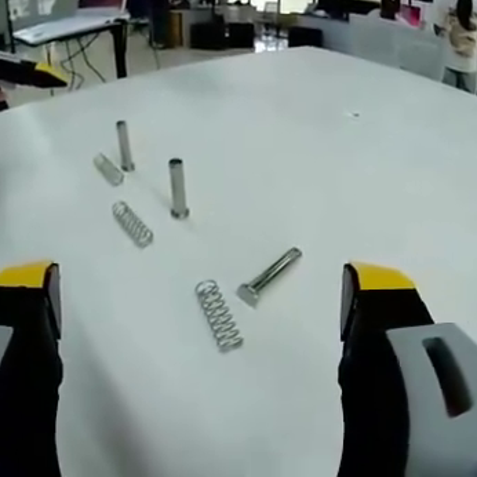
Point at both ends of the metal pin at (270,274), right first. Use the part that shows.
(298,248) and (241,299)
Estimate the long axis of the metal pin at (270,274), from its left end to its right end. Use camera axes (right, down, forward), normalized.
(0.69, -0.50, 0.53)
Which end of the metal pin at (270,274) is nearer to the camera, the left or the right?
left
